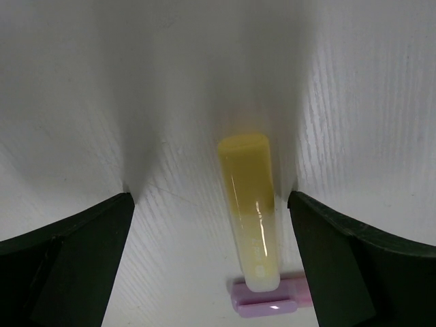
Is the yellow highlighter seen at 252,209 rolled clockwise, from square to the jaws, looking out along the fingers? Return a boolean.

False

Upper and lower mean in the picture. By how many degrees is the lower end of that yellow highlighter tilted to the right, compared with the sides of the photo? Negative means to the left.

7

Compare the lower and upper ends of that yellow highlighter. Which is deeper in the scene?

The lower end.

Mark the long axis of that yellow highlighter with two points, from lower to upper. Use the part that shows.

262,291 and 243,134

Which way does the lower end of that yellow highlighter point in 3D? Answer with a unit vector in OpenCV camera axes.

(0.16, 0.80, 0.58)

